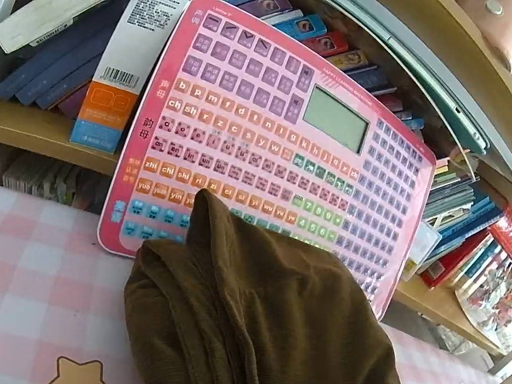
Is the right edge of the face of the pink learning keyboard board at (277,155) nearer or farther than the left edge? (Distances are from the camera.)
Farther.
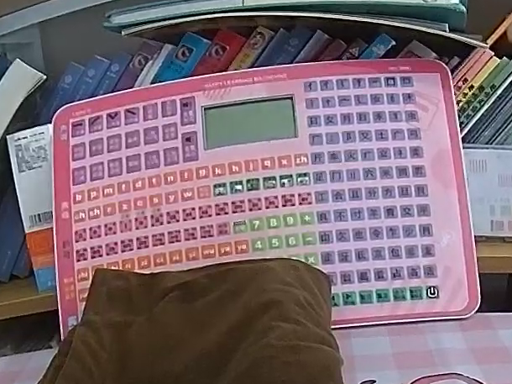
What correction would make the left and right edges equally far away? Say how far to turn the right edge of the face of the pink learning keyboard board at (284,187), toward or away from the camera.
Turn it away from the camera by 2 degrees.
